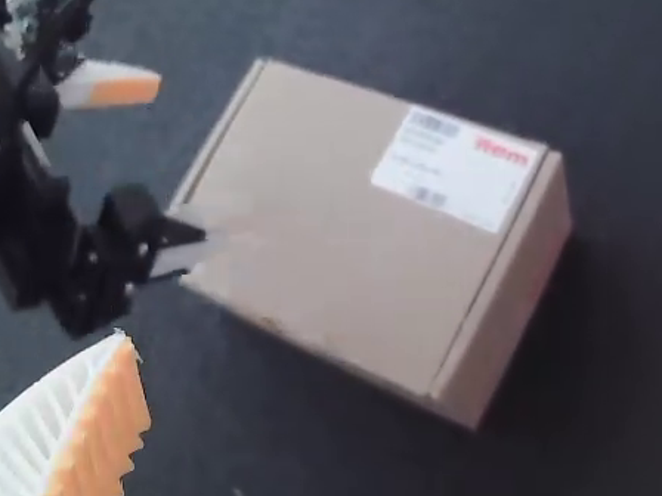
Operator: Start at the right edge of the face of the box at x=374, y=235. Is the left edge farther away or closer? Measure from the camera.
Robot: farther away
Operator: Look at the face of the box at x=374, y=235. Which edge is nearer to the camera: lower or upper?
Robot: lower
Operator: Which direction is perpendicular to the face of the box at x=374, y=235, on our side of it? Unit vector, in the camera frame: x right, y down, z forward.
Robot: x=-0.32, y=-0.38, z=-0.87
